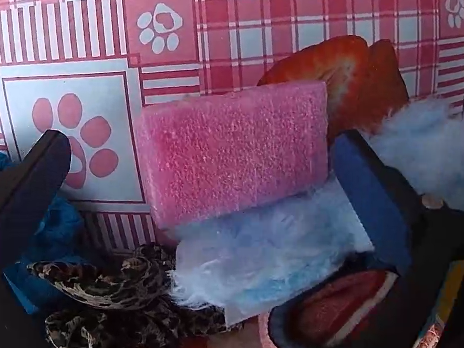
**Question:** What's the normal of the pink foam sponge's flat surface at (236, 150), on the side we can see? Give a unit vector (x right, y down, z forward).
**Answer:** [0.12, 0.39, -0.91]

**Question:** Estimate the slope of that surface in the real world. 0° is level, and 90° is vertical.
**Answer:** 7°.

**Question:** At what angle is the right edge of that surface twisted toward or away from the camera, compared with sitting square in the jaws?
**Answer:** Away from the camera by 1°.

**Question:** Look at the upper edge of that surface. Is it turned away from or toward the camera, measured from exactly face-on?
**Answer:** Toward the camera.

